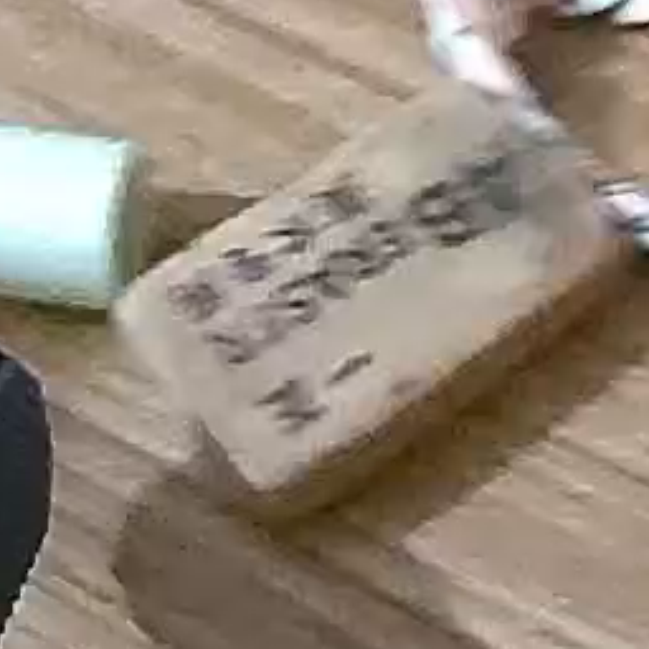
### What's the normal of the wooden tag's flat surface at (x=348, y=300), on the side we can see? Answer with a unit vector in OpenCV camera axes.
x=-0.07, y=-0.45, z=-0.89

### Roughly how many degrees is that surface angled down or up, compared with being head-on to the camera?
28 deg up

